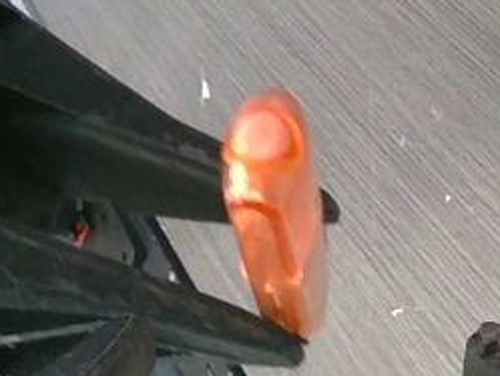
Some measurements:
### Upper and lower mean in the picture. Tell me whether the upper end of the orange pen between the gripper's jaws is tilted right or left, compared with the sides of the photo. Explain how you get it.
Ends: upper 254,93; lower 299,338
Result: left

